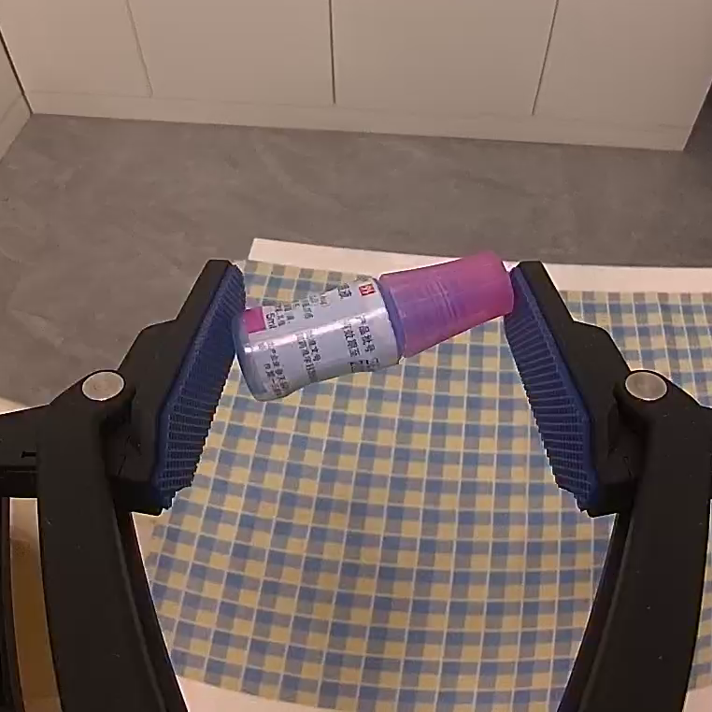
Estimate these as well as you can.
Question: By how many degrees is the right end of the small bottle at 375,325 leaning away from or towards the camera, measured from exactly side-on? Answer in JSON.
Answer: {"direction": "away", "degrees": 6}

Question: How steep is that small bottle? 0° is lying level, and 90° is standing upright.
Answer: 5 degrees.

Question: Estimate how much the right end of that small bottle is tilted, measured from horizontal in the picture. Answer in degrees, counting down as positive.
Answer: -18

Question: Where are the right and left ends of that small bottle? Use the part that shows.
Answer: 509,277 and 239,364

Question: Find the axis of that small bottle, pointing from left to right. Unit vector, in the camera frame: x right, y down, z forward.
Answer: (0.95, -0.31, 0.05)

